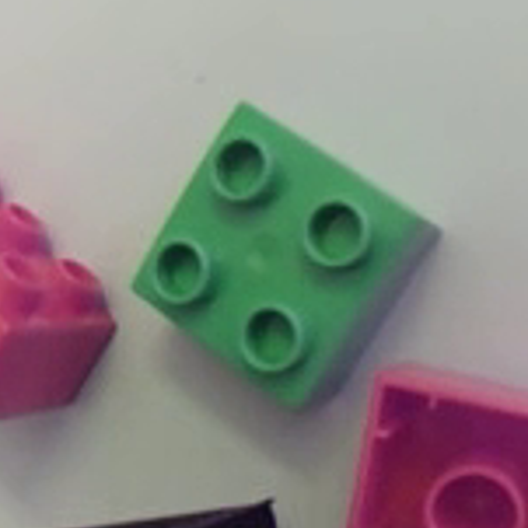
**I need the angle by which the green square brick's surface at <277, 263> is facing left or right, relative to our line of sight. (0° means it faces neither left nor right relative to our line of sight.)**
20 degrees left

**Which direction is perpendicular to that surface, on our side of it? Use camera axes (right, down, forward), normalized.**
(-0.36, -0.05, -0.93)

